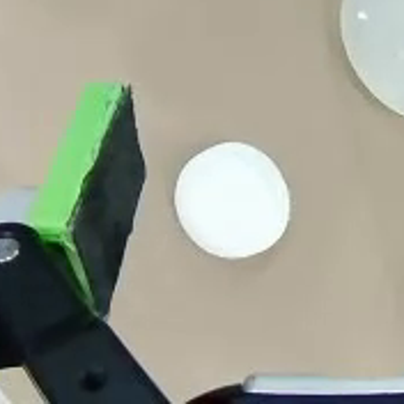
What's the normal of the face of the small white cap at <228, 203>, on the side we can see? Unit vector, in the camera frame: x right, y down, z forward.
(0.44, -0.19, -0.88)
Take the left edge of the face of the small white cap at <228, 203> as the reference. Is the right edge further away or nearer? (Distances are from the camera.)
further away
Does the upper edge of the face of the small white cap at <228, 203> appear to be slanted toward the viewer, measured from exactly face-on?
no
